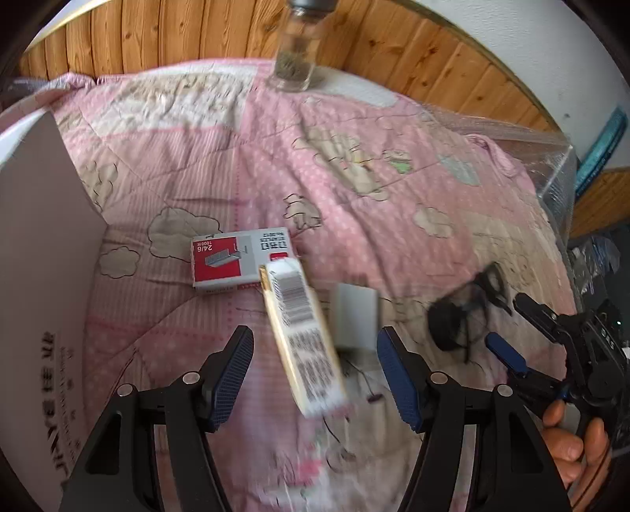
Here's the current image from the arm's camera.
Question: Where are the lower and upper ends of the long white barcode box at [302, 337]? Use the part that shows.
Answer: [328, 412] and [278, 259]

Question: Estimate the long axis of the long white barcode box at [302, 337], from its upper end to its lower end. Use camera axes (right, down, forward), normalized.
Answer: [0.32, 0.86, -0.39]

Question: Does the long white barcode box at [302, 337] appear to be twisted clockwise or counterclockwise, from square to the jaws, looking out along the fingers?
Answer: Counterclockwise

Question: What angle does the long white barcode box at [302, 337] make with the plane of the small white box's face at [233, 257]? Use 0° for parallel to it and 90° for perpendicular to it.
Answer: 2 degrees

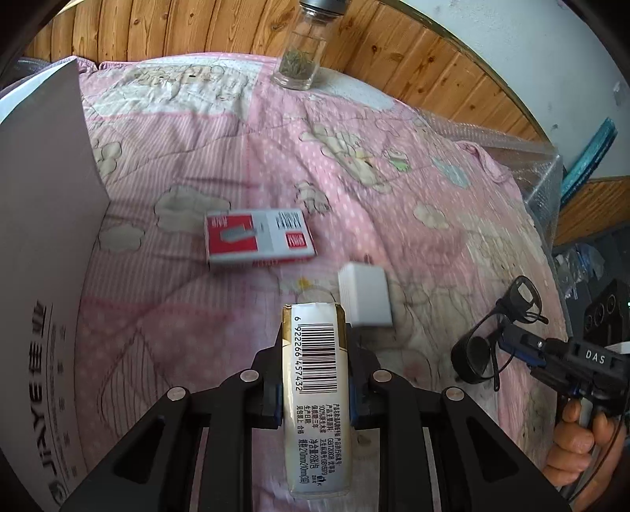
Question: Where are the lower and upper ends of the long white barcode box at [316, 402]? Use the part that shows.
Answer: [317, 498] and [315, 303]

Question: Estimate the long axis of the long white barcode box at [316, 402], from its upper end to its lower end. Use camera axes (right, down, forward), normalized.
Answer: [0.01, 0.87, -0.49]

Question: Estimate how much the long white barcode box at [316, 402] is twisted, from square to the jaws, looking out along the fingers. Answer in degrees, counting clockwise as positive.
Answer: -1

